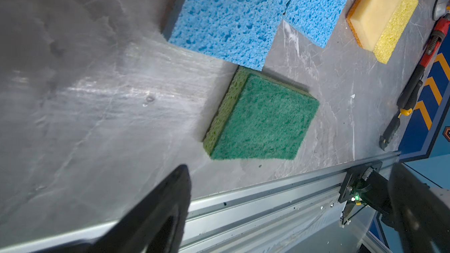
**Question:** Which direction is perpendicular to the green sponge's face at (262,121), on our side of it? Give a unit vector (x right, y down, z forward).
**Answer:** (0.50, 0.51, -0.70)

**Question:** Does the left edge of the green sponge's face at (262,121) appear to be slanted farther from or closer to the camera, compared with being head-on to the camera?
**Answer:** Closer to the camera

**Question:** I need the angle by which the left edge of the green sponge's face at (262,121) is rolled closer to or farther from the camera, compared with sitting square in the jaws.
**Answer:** Closer to the camera by 43°

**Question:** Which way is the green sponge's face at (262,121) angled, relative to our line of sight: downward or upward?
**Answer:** Downward

